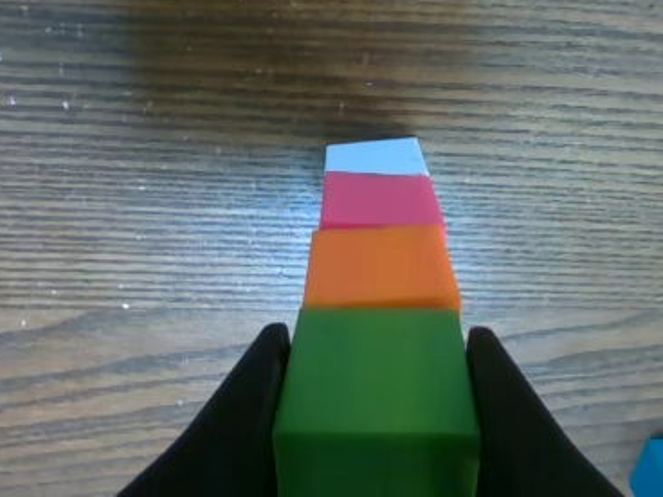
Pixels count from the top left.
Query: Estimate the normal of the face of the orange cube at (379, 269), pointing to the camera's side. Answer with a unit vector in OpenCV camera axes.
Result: x=-0.06, y=-0.81, z=-0.59
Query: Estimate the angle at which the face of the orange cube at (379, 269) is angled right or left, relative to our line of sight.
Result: left by 1°
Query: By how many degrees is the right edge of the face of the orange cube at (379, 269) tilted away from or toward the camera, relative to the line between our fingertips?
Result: toward the camera by 2°
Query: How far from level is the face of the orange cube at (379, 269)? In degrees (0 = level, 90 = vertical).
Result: 83°
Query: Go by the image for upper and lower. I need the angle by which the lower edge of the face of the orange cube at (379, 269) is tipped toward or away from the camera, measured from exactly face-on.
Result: toward the camera by 52°
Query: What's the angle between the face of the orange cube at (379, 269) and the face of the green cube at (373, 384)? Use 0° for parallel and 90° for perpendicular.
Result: 2°
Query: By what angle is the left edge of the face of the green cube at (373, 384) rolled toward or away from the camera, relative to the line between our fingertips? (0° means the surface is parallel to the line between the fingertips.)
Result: away from the camera by 2°
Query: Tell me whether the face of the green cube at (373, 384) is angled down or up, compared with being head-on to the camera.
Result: up
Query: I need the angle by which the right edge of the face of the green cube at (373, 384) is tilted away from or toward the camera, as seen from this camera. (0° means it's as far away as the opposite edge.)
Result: toward the camera by 1°
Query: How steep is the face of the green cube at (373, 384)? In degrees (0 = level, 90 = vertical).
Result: 81°
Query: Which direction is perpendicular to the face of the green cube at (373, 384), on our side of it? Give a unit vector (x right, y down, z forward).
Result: x=-0.06, y=-0.79, z=-0.61
